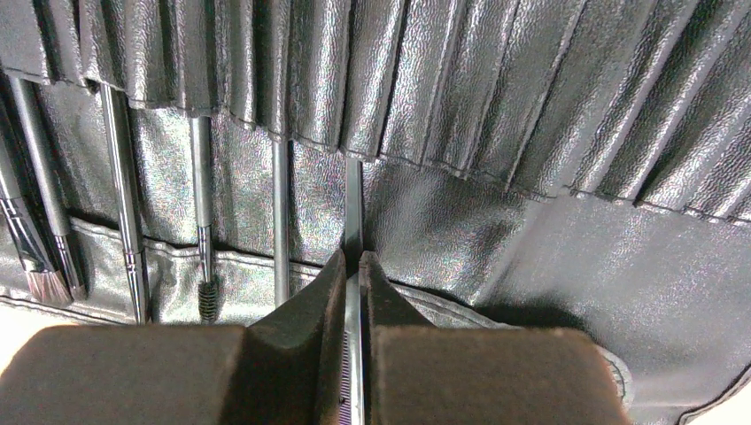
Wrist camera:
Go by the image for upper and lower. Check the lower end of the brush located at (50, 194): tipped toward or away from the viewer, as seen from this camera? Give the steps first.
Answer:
Ends: lower (79, 300); upper (18, 77)
Axis, upper to lower (right, down, forward): (-0.20, 0.84, 0.51)
Result: Away
